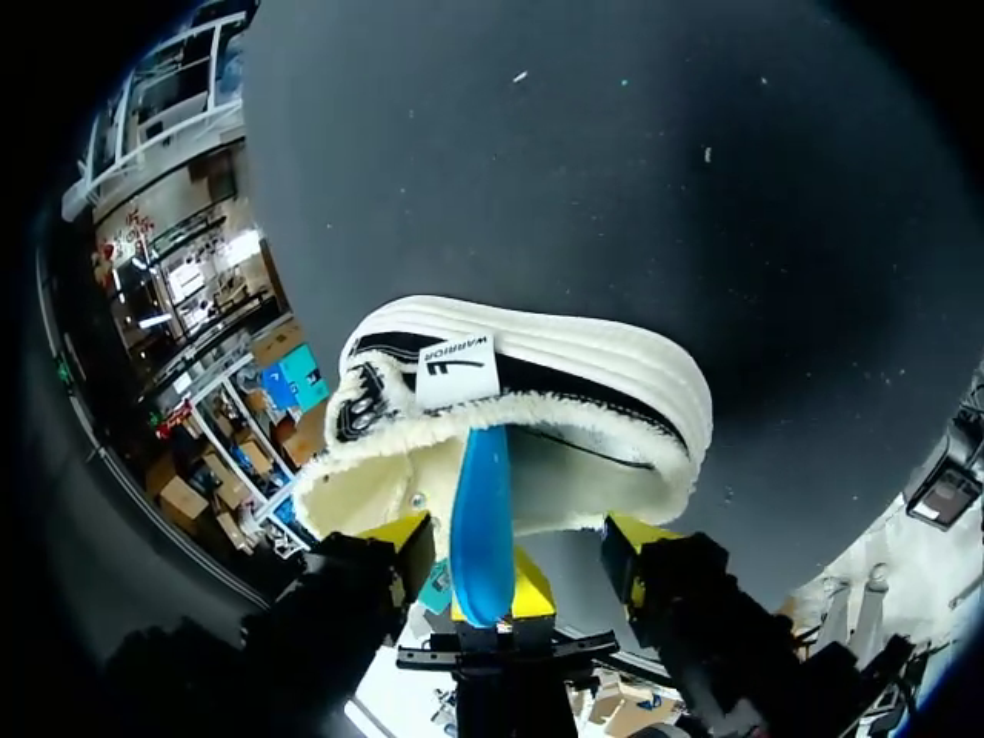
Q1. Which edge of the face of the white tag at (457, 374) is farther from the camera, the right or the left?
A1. the left edge

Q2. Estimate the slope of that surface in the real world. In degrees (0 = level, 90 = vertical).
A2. 71 deg

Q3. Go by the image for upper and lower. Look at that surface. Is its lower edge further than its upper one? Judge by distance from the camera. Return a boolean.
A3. false

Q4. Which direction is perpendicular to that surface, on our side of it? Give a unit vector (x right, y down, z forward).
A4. [-0.31, -0.58, -0.75]

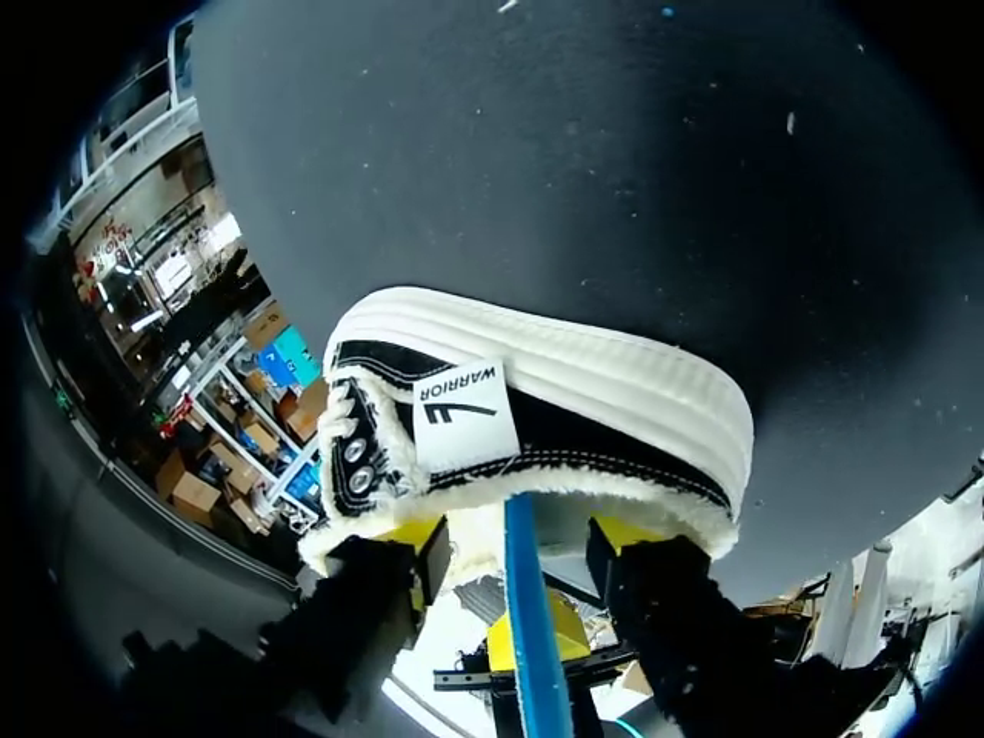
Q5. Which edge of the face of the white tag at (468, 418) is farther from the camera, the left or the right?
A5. the left edge

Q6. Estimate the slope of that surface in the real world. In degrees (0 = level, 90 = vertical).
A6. 71 deg

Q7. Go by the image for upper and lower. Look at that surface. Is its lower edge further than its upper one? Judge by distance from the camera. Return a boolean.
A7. false

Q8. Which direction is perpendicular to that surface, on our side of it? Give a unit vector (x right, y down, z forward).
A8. [-0.39, -0.46, -0.79]

